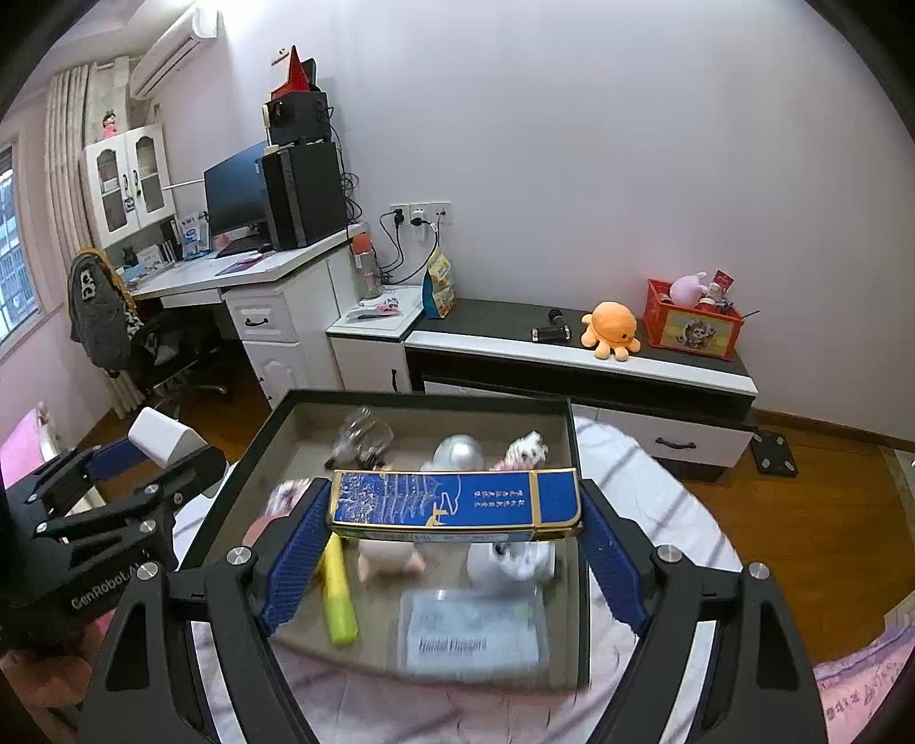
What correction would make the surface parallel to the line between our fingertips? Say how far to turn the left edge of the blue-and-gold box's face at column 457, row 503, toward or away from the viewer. Turn it 3 deg toward the viewer.
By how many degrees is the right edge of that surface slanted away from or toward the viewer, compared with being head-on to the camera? 2 deg toward.
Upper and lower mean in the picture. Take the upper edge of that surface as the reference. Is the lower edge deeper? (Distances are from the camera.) No.
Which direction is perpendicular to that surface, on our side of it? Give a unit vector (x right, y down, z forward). x=-0.04, y=-0.69, z=-0.72
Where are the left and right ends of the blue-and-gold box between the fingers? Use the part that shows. column 328, row 505 and column 580, row 502
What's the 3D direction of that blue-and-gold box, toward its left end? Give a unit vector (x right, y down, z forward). x=-1.00, y=0.03, z=0.02
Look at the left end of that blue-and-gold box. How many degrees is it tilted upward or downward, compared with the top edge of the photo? 1 deg down.
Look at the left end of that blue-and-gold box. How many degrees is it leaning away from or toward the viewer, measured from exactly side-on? 2 deg away.
